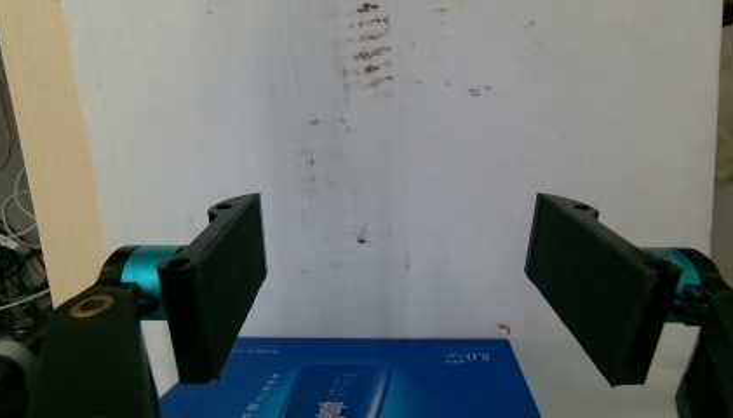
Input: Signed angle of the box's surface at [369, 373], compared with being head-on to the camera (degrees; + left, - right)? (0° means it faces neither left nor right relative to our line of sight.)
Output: 7
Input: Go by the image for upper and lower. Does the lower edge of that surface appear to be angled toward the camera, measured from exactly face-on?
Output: yes
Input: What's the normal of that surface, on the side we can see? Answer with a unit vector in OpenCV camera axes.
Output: (-0.06, -0.99, -0.14)
